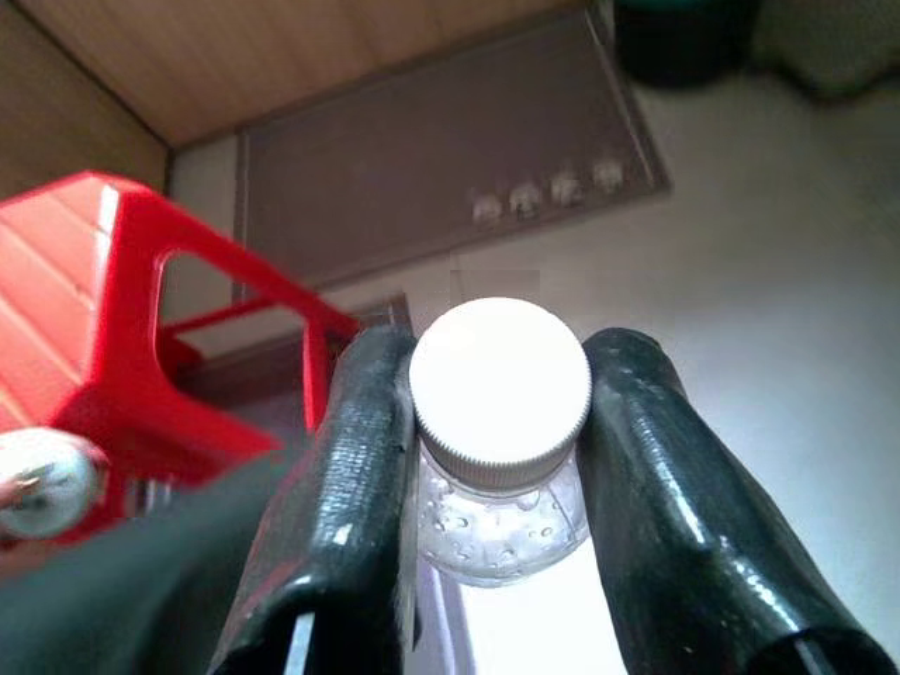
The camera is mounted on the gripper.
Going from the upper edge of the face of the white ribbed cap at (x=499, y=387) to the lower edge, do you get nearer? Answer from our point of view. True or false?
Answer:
True.
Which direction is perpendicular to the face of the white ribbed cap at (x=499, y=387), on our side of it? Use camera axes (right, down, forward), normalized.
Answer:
x=-0.07, y=-0.56, z=-0.82
